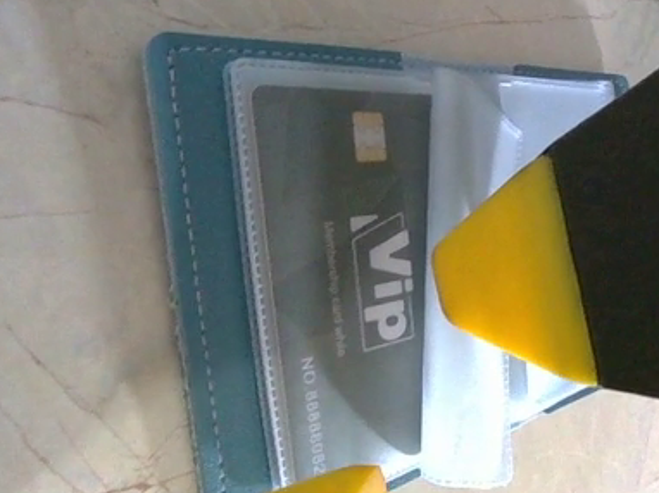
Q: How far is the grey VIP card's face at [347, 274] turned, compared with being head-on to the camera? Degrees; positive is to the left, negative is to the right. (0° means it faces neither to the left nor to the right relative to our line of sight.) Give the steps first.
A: Normal (right, down, forward): [0.54, -0.01, -0.84]
Result: -34
